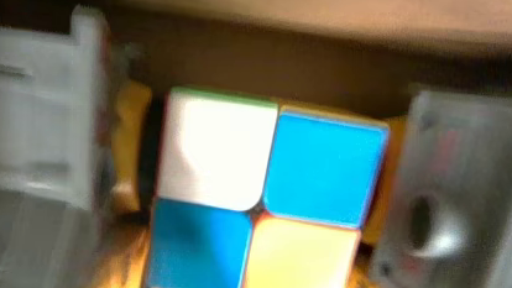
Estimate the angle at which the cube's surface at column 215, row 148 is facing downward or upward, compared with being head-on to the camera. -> Downward by 7 deg
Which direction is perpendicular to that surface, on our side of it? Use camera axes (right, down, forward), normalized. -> x=0.09, y=0.10, z=-0.99
